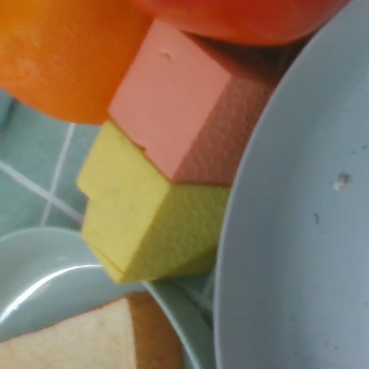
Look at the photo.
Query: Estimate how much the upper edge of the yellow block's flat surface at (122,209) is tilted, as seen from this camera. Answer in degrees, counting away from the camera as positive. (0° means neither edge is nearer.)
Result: 1
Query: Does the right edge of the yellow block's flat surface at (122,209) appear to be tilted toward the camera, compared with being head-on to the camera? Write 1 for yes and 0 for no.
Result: 1
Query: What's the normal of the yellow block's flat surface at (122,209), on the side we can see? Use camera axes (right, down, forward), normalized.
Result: x=-0.75, y=-0.03, z=-0.66
